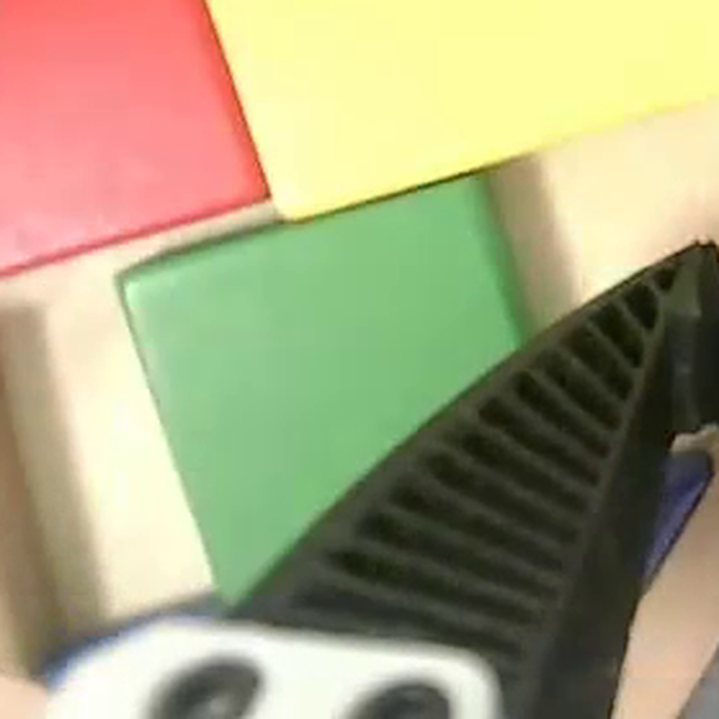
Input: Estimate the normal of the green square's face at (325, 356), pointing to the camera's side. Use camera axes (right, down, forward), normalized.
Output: x=-0.20, y=0.27, z=-0.94
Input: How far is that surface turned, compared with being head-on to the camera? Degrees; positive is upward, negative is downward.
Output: -16
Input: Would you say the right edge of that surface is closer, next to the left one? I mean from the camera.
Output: yes
